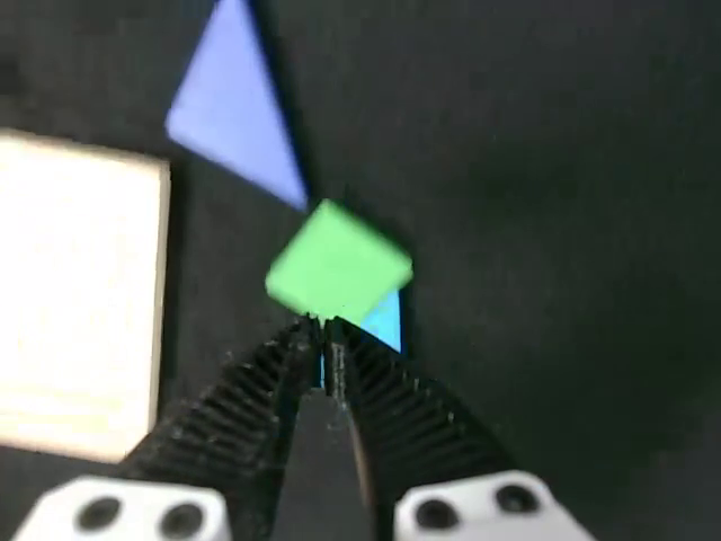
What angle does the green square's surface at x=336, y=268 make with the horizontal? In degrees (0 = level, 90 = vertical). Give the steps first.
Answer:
Normal (right, down, forward): x=-0.03, y=0.41, z=-0.91
Up: x=0.01, y=0.42, z=-0.91
Result: 2 degrees
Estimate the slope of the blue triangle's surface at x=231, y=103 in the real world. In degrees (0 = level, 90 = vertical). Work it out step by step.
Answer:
Normal (right, down, forward): x=-0.01, y=0.41, z=-0.91
Up: x=0.01, y=0.42, z=-0.91
Result: 1 degree
